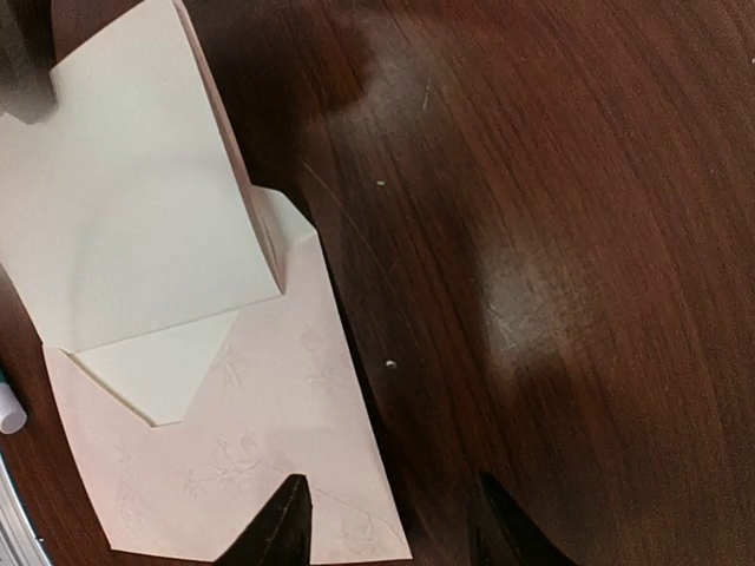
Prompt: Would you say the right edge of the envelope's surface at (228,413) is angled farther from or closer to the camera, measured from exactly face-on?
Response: Closer to the camera

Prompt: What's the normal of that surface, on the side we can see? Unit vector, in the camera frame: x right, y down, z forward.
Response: x=-0.19, y=-0.03, z=-0.98

